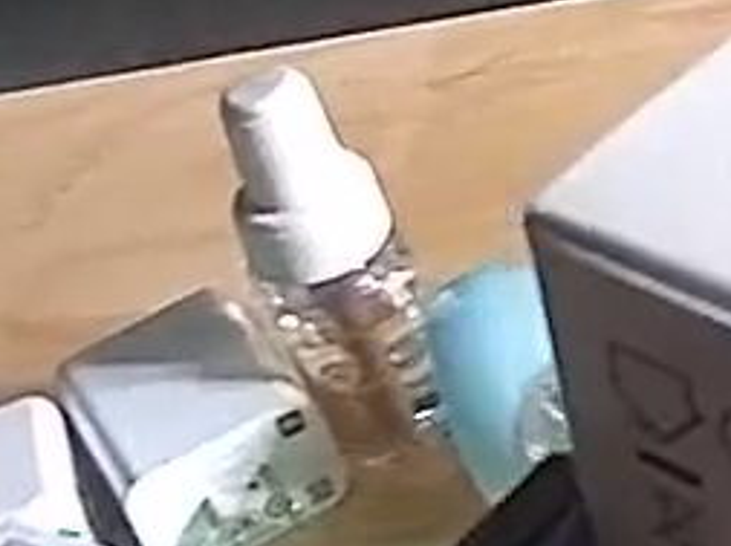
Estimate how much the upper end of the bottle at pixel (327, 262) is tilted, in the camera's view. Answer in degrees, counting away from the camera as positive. -19
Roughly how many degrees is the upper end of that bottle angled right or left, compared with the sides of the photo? Left by 22°
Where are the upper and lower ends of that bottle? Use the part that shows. (254, 74) and (404, 448)
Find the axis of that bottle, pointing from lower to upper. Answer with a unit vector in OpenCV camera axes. (-0.35, -0.87, -0.34)
